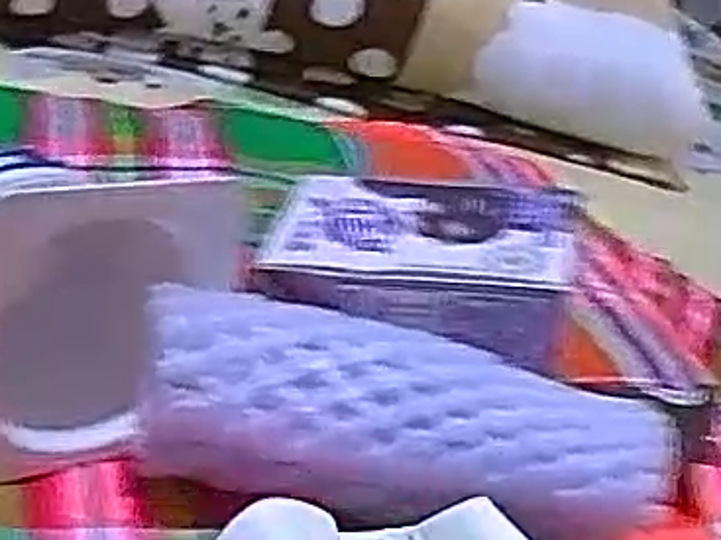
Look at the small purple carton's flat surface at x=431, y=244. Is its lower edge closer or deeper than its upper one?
closer
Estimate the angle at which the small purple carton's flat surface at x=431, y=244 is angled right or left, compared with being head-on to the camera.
3 degrees left
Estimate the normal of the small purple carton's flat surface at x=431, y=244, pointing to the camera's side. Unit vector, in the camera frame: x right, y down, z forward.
(-0.07, -0.84, -0.54)
